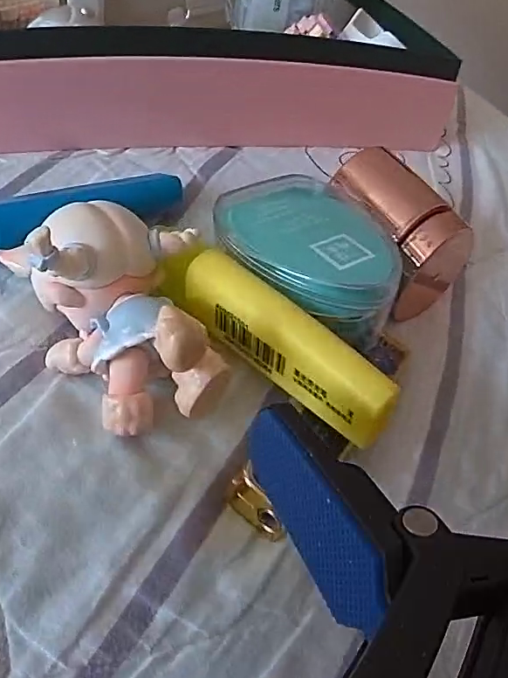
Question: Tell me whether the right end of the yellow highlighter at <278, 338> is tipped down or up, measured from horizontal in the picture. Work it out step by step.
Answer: Ends: right <385, 425>; left <167, 254>
Result: Down.

